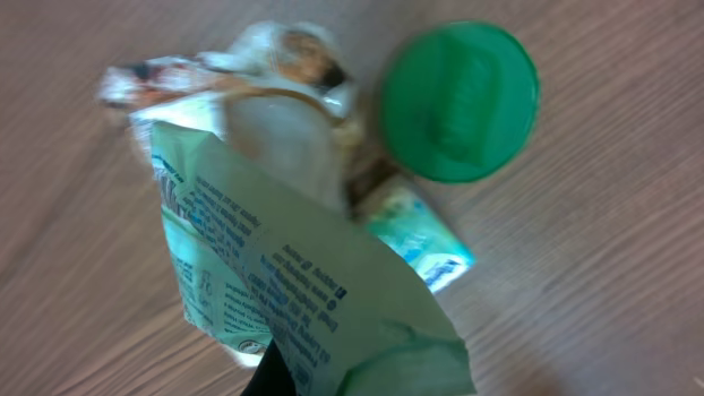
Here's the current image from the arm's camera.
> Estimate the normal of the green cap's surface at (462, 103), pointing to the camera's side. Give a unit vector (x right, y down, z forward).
(0.06, 0.29, -0.96)
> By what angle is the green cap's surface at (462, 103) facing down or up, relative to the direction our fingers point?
up by 7 degrees
